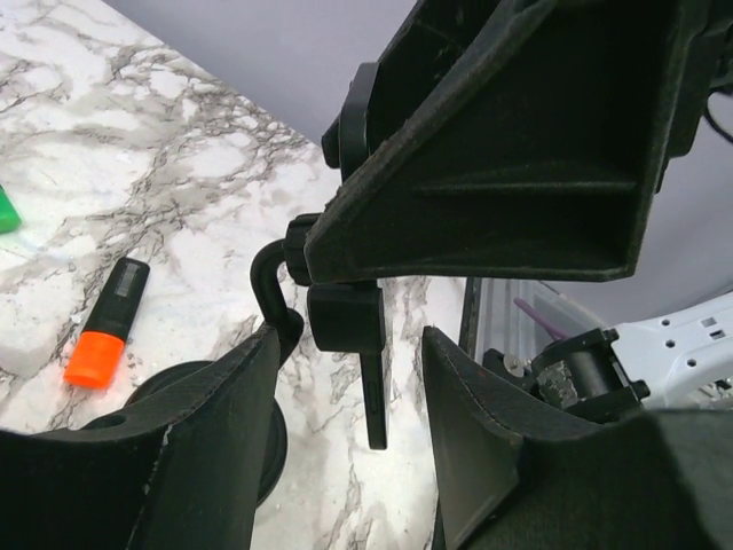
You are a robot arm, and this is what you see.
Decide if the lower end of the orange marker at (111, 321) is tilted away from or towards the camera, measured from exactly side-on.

towards the camera

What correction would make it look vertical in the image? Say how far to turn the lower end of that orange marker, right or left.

turn it right by 23 degrees

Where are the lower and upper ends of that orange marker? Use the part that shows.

(83, 386) and (136, 260)

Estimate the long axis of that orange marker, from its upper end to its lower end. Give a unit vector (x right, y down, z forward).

x=0.05, y=0.73, z=-0.69

